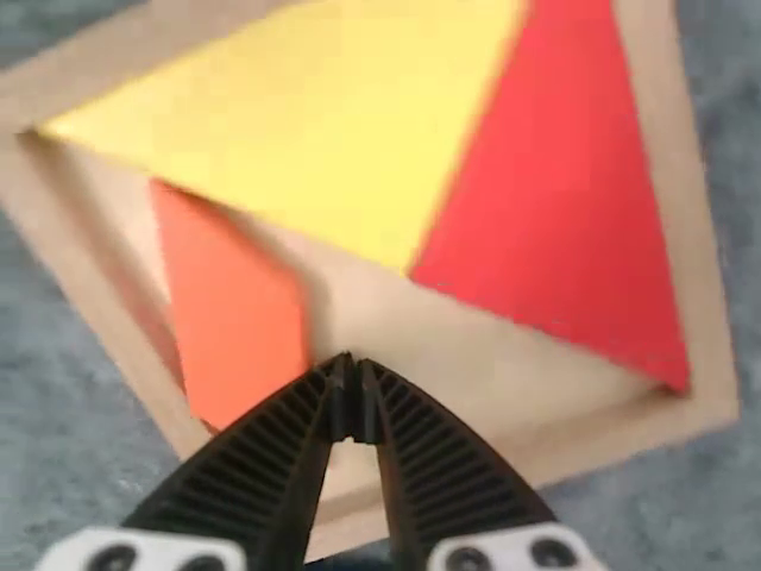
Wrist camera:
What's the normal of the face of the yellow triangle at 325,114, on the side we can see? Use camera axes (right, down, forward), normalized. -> [0.01, 0.38, -0.92]
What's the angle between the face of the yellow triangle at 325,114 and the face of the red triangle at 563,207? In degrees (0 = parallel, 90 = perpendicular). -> 2 degrees
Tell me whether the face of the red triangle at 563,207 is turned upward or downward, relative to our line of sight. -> down
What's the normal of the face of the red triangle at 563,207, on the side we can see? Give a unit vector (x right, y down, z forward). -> [0.03, 0.35, -0.93]
